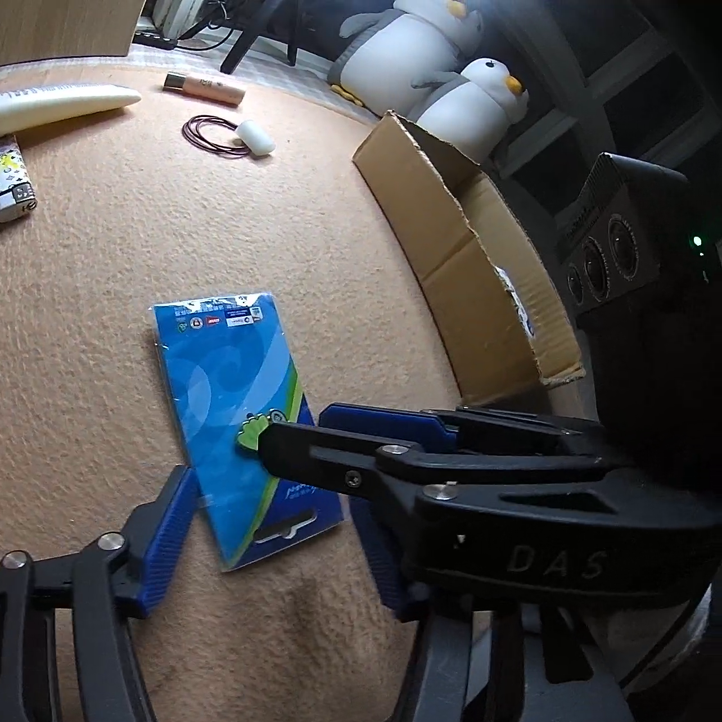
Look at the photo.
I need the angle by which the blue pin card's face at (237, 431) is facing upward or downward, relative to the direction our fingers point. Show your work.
Normal (right, down, forward): (0.57, -0.35, -0.74)
Fingers: (-0.25, -0.20, 0.95)
Result: upward by 34 deg
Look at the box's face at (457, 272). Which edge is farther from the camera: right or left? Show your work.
Normal (right, down, forward): (-0.77, 0.09, -0.63)
Result: the left edge
